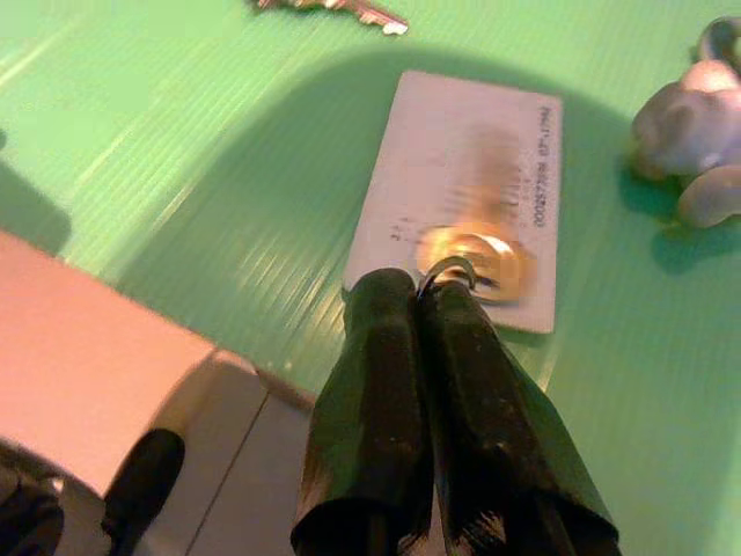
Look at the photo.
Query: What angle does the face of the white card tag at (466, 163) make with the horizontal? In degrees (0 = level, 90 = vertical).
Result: 2°.
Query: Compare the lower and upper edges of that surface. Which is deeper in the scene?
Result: Upper.
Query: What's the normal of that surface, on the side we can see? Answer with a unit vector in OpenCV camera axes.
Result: [0.00, -0.45, -0.89]
